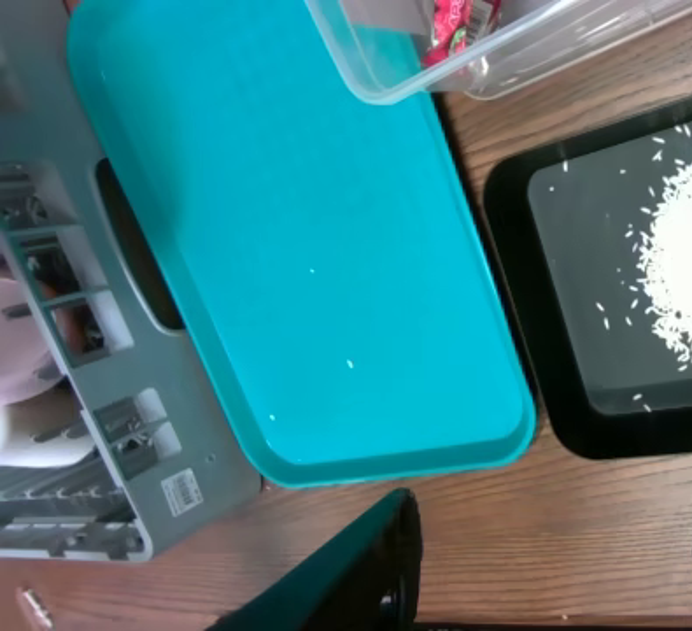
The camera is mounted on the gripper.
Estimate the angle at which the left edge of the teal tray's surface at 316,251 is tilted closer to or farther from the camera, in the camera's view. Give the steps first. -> Normal (right, down, forward): x=-0.64, y=0.30, z=-0.71
Result: farther by 43 degrees
